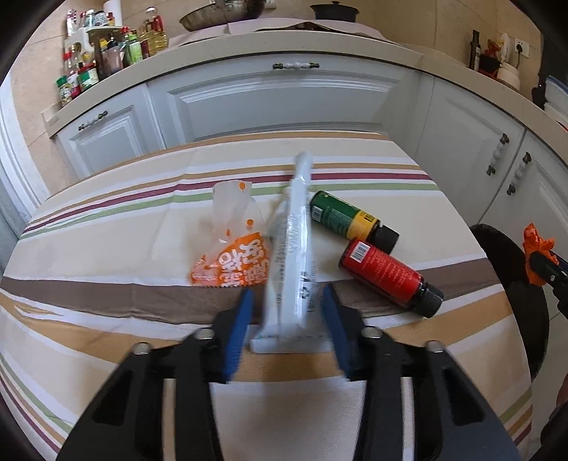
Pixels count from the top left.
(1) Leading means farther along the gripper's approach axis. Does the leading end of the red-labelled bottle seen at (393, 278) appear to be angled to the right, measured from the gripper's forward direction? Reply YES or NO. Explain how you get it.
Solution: Ends: left (346, 247); right (438, 309)
Axis, right to left (right, down, forward): [-0.76, -0.51, 0.40]
Fingers: [0.00, -0.23, 0.97]
Result: NO
